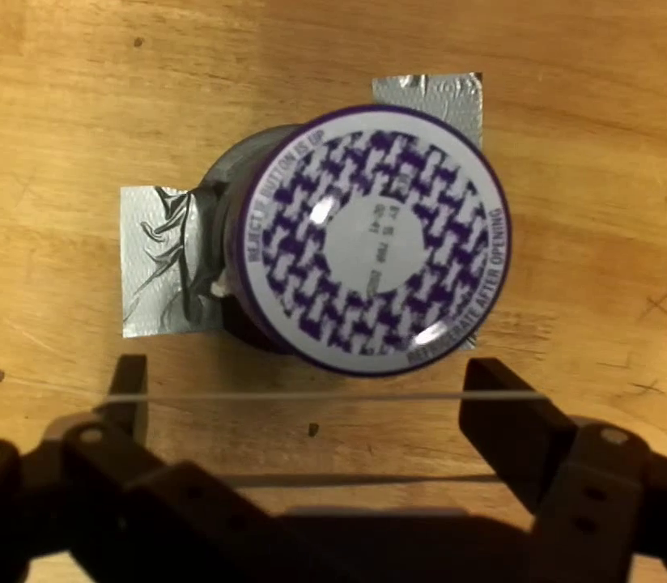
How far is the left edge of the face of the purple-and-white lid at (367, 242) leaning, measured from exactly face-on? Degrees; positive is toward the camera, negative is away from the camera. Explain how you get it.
Normal (right, down, forward): x=0.12, y=0.11, z=-0.99
Result: 10
